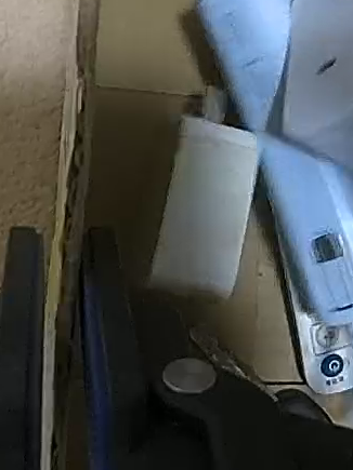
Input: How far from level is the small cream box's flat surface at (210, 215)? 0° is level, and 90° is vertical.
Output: 4 deg
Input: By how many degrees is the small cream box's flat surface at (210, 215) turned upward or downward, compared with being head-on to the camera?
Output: 9 deg up
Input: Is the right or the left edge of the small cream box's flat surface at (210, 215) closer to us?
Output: Left
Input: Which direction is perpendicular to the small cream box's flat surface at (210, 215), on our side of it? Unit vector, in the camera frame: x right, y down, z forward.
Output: [0.24, -0.13, -0.96]
